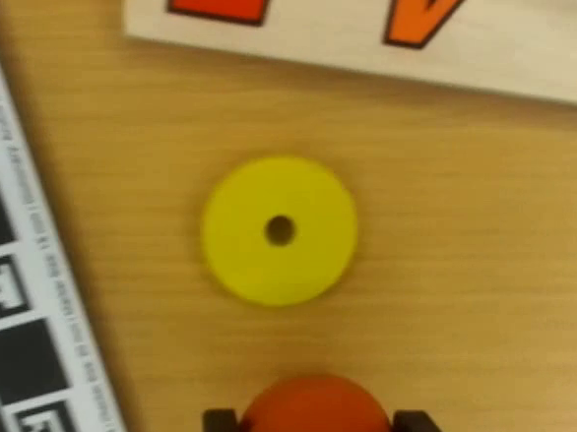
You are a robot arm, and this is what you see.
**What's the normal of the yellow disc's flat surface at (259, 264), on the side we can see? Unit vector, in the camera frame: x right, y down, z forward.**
(0.11, 0.14, -0.98)

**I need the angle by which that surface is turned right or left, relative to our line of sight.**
4 deg right.

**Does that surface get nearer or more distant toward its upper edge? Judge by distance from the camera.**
Nearer.

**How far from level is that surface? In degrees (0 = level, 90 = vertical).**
3 deg.

